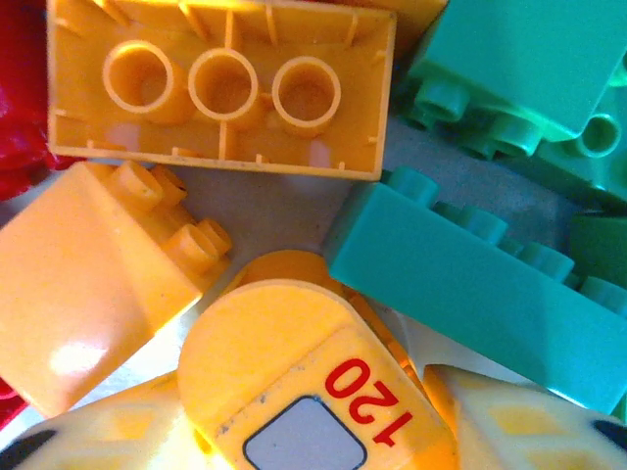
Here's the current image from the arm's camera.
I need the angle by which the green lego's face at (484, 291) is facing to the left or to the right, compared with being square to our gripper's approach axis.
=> right by 4°
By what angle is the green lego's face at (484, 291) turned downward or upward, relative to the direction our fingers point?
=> up by 17°
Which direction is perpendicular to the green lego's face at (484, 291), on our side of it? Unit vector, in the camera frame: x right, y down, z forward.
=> [0.04, 0.12, -0.99]
